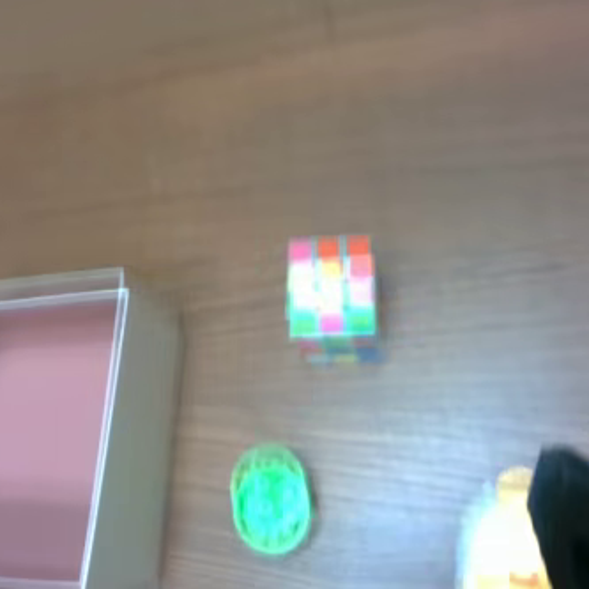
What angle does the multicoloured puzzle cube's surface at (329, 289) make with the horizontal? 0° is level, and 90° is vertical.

0°.

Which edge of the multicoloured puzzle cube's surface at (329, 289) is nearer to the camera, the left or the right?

Right.

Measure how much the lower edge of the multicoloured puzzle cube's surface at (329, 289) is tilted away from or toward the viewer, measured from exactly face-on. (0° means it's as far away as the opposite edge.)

Toward by 23°.

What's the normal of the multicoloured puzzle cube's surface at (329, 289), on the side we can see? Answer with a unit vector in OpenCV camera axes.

(-0.26, -0.38, -0.89)

